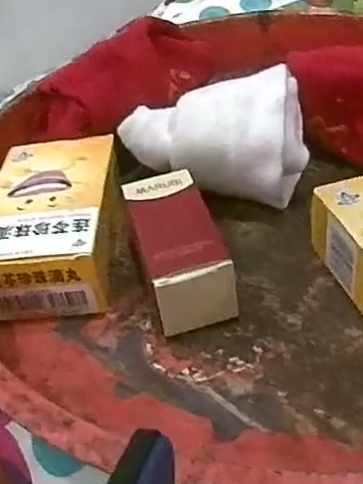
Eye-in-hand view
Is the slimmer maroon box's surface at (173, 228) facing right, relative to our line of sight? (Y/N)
N

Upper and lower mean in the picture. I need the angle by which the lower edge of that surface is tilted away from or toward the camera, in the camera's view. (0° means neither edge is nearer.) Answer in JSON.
{"direction": "toward", "degrees": 51}

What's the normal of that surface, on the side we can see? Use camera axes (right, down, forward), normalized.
(-0.14, -0.76, -0.64)

